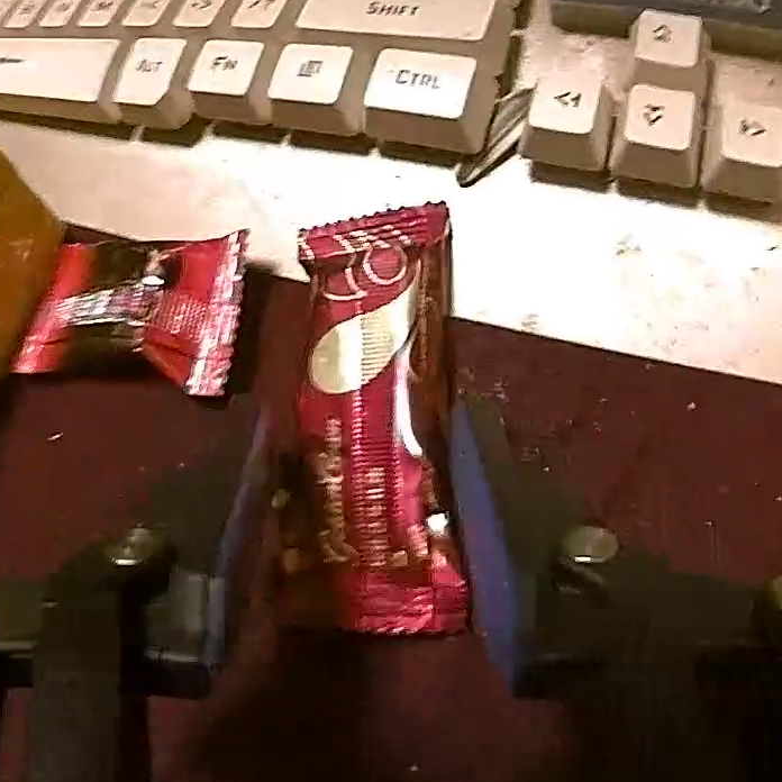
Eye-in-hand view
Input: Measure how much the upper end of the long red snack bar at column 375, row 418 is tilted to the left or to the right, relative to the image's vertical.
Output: to the right by 2°
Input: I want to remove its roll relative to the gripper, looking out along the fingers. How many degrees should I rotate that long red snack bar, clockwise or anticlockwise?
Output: turn it anticlockwise by 2°
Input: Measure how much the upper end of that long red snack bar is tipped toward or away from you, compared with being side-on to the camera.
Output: away from me by 11°
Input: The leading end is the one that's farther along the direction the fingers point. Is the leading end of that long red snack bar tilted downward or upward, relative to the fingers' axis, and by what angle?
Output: upward by 51°
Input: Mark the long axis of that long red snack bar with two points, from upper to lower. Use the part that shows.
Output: column 381, row 201 and column 369, row 633
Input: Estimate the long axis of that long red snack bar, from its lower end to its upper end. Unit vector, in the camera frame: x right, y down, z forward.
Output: x=0.02, y=-0.98, z=0.20
